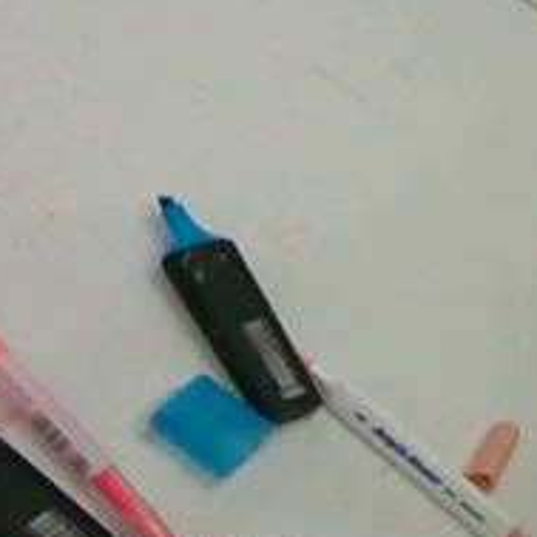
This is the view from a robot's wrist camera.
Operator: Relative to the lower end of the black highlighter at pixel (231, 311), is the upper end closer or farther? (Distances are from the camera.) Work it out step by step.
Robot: Ends: upper (162, 197); lower (296, 419)
Axis, lower to upper (right, down, forward): x=-0.44, y=-0.82, z=0.37
Result: Farther.
